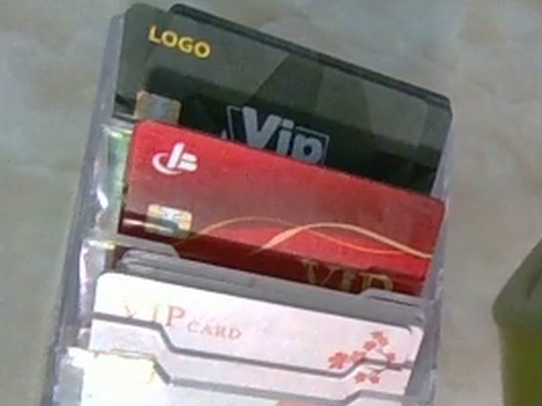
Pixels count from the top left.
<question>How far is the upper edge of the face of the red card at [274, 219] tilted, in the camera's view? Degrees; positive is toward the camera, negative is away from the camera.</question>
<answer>15</answer>
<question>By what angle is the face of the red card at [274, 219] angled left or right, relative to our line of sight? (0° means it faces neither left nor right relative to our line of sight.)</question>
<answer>right by 4°</answer>
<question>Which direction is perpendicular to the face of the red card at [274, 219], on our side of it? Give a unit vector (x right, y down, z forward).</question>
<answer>[0.06, 0.24, -0.97]</answer>
